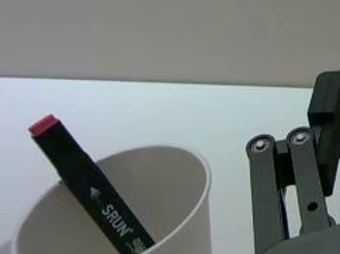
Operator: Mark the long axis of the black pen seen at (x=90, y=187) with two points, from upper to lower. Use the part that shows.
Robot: (x=37, y=122) and (x=143, y=252)
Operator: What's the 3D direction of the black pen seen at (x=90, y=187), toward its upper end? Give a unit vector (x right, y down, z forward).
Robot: x=-0.59, y=-0.78, z=-0.20
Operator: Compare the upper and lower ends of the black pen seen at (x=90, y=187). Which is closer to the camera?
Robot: Upper
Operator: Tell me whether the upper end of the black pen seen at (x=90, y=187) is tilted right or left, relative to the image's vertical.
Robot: Left
